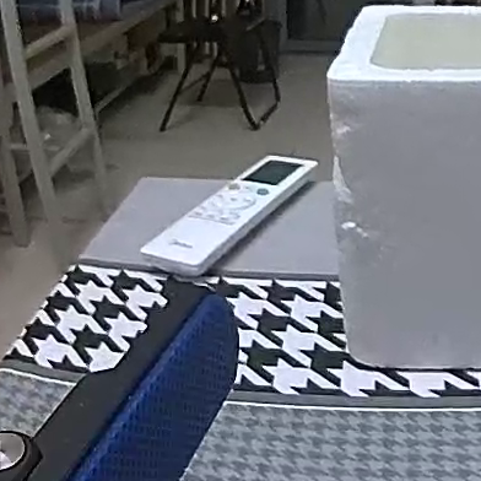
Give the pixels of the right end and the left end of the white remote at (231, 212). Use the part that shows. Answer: (309, 152) and (155, 272)
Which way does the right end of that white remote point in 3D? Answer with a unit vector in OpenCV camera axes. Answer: (0.51, -0.43, 0.74)
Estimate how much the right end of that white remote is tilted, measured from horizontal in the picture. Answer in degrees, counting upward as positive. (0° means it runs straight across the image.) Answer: 38
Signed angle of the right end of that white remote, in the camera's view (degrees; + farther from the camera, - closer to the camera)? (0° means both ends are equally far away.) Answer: 50
